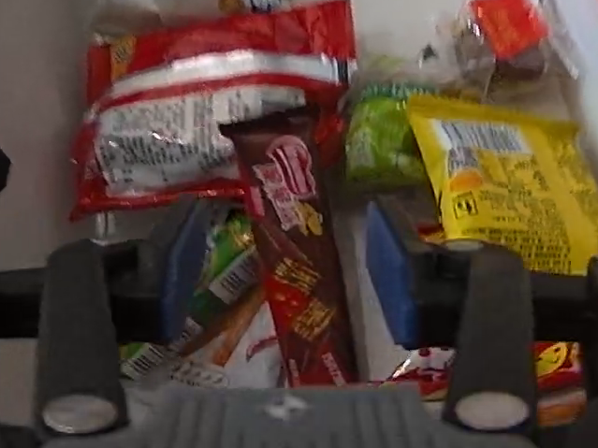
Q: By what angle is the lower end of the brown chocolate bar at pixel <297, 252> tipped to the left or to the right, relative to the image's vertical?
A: right by 11 degrees
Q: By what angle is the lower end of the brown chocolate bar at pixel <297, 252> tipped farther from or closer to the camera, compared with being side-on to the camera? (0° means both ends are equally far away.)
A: farther by 9 degrees
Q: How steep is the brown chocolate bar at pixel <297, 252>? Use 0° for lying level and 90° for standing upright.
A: 24 degrees
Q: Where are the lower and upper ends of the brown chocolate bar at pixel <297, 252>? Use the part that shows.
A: <323, 388> and <272, 115>
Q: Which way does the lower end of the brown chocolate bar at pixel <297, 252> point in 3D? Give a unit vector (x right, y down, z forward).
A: [0.18, 0.98, 0.12]
